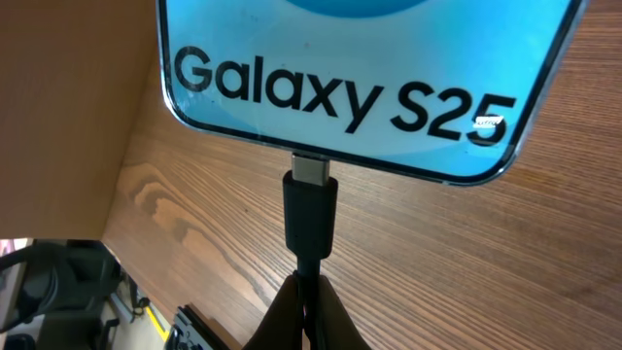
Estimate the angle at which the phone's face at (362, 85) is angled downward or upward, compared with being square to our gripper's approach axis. 1 degree up
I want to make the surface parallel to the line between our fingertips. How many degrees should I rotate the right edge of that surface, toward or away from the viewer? turn it 15 degrees away from the viewer
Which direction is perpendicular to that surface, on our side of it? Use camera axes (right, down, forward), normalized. (-0.26, 0.39, -0.88)
